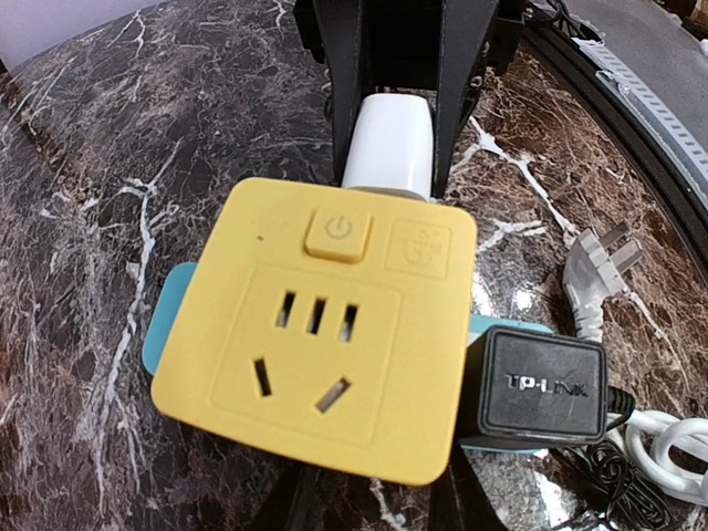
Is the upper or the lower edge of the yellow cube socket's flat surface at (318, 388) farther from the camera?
upper

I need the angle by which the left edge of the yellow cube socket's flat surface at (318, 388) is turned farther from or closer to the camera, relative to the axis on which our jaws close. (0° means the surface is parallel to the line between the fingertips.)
3° farther

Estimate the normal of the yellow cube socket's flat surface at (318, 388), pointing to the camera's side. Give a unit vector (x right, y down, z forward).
[-0.05, -0.46, -0.89]

